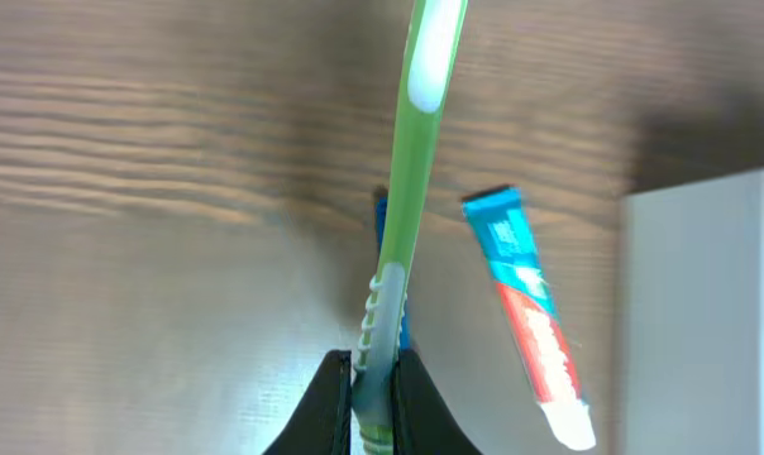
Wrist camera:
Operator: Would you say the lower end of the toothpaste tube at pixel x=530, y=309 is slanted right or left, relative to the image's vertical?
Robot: Right.
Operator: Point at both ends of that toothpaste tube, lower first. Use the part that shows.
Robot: x=580, y=450 and x=487, y=189
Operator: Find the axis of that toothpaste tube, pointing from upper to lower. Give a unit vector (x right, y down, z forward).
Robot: [0.31, 0.95, -0.10]
